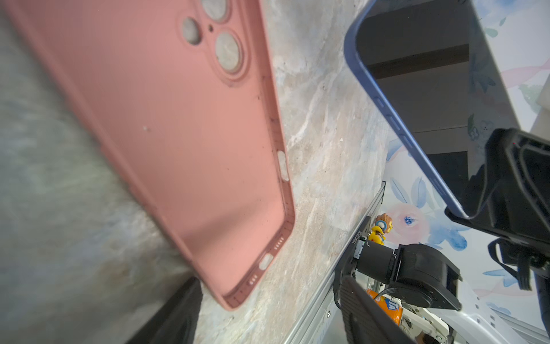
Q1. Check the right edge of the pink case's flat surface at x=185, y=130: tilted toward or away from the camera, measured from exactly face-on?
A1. away from the camera

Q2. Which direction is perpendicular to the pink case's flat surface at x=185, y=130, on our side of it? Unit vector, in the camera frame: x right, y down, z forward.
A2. (0.79, 0.19, -0.59)

